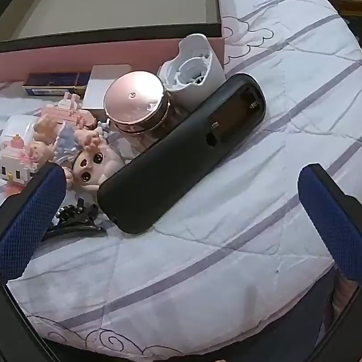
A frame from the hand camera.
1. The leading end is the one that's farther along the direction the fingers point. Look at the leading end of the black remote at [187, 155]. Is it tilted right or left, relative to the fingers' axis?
right
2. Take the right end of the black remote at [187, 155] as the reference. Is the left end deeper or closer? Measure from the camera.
closer
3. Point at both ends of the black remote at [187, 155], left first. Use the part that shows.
[111, 221] and [259, 84]
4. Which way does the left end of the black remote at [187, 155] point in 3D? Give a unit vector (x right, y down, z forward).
(-0.72, 0.68, -0.13)
